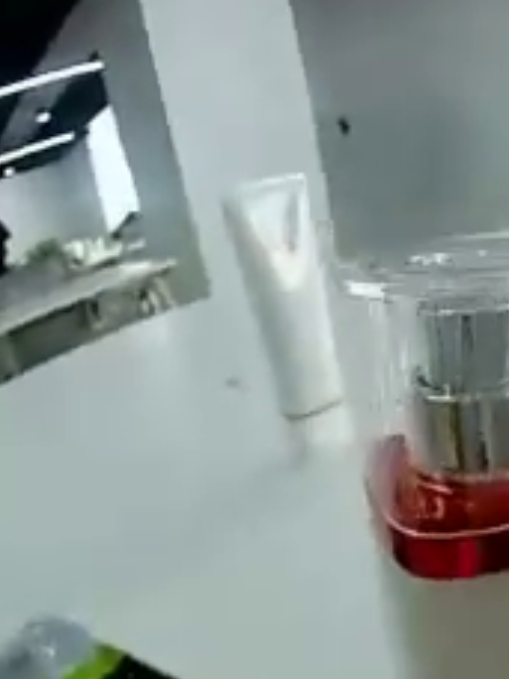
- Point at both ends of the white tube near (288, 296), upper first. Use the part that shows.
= (258, 181) and (317, 414)
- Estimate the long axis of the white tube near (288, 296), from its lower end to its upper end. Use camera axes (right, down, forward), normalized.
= (-0.26, -0.94, -0.20)
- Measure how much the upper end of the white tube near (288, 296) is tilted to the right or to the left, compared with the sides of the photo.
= to the left by 14°
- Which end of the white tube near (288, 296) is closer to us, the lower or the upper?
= the upper end
